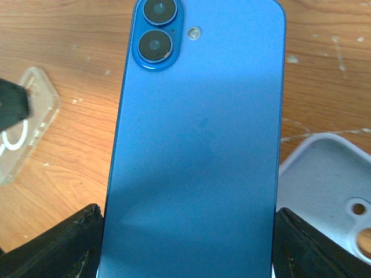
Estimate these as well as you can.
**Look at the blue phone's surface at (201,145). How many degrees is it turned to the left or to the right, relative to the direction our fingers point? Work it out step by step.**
Normal (right, down, forward): [-0.06, -0.05, -1.00]
Fingers: [0.01, -0.47, 0.88]
Result: 3 degrees left.

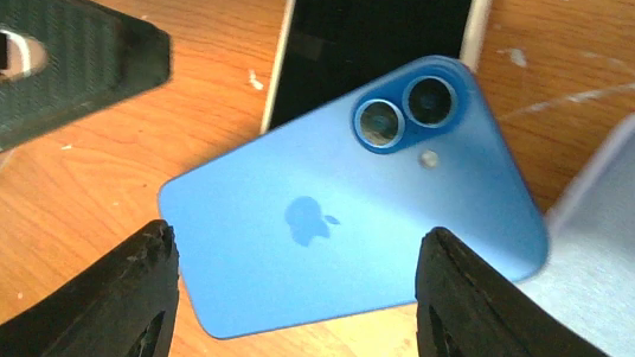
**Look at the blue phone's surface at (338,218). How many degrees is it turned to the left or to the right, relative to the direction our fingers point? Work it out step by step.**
Normal (right, down, forward): [-0.47, 0.22, -0.85]
Fingers: [-0.03, -0.63, 0.78]
Result: 32 degrees left.

